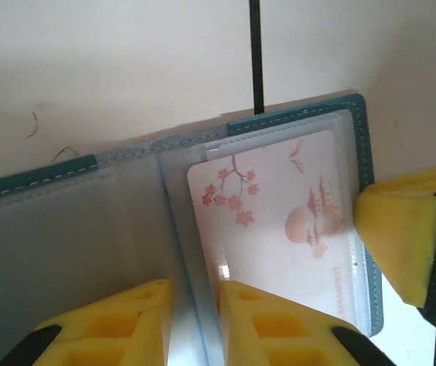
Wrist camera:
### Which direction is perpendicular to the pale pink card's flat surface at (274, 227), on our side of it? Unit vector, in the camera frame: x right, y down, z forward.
[0.41, 0.11, -0.91]

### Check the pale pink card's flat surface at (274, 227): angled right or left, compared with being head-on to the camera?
Right

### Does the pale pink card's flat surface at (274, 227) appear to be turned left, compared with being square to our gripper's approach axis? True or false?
False

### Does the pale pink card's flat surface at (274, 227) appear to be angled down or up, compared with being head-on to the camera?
Down

